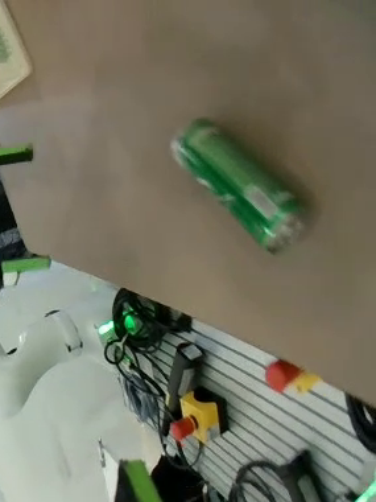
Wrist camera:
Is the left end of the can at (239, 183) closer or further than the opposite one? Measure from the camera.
further
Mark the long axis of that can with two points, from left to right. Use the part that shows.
(181, 131) and (293, 239)
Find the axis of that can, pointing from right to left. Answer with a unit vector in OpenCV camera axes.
(-0.59, -0.68, 0.44)
